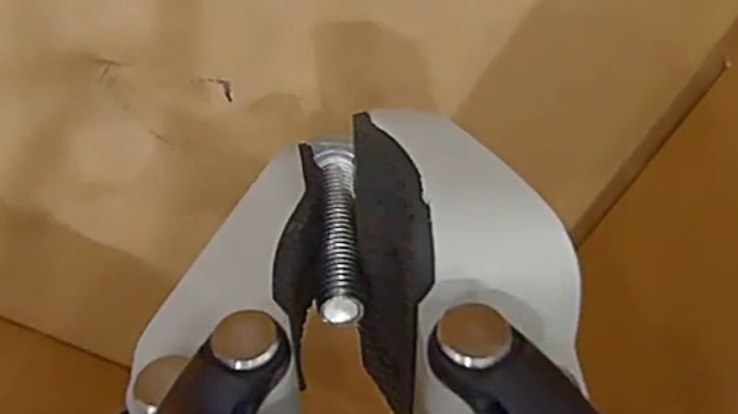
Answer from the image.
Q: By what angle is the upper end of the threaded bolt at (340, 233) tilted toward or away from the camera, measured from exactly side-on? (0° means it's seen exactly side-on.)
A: Away by 1°.
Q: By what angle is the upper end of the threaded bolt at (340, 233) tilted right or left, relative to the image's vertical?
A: Left by 3°.
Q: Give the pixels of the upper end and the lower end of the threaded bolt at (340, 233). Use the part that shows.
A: (335, 143) and (345, 325)
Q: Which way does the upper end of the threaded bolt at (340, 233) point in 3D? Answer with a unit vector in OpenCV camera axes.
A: (-0.06, -1.00, 0.06)
